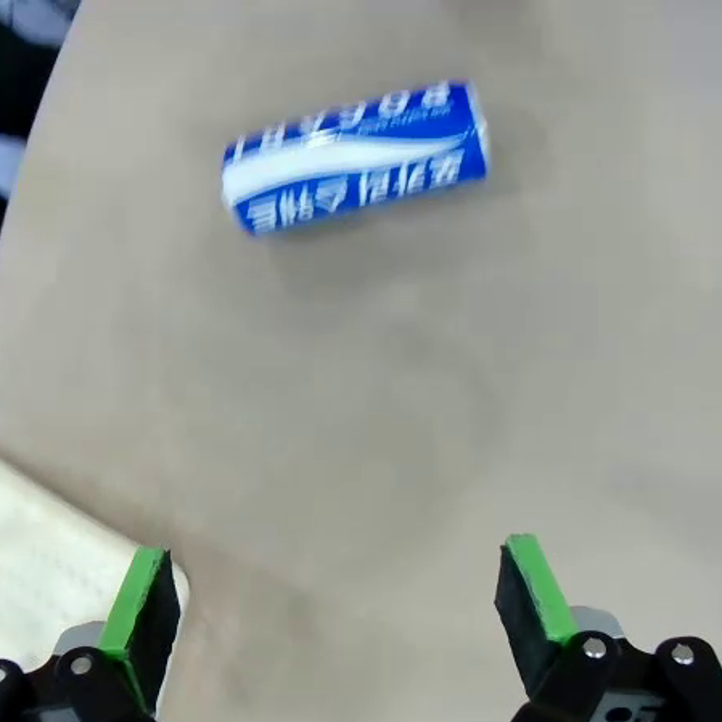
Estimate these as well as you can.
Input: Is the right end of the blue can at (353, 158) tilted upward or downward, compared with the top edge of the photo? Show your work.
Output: Ends: right (485, 126); left (223, 197)
Result: up
